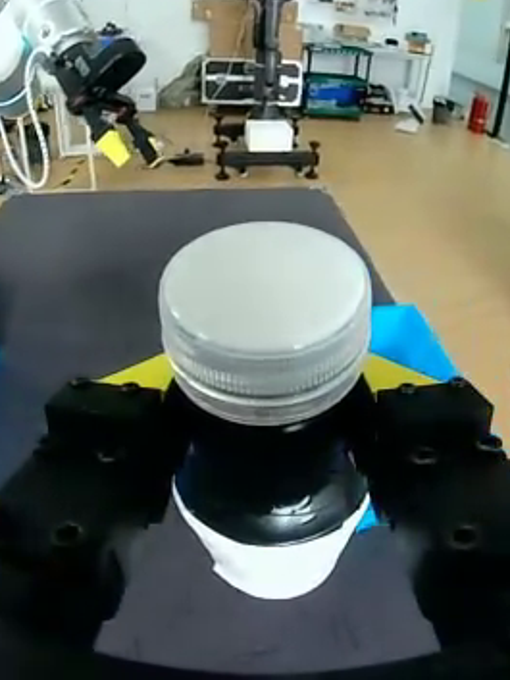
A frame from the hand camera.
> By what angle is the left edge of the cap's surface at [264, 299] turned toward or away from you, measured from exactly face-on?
away by 2°
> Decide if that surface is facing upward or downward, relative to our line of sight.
up
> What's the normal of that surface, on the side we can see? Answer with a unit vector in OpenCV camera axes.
[-0.05, -0.57, -0.82]
